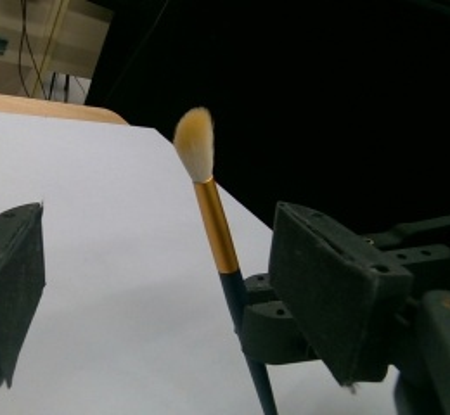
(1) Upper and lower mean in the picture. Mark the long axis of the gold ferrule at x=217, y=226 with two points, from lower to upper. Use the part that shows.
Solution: x=230, y=272 and x=203, y=180
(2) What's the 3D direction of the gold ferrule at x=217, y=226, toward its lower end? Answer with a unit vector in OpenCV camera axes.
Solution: x=0.23, y=0.84, z=0.49
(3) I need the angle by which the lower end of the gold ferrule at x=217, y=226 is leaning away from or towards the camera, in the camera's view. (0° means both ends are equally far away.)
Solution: 32° away.
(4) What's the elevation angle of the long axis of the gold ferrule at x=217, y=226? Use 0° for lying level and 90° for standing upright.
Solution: 47°.
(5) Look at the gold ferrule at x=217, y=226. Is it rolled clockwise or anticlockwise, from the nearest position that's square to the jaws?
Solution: Anticlockwise.
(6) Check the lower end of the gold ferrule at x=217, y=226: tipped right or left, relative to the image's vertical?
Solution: Right.
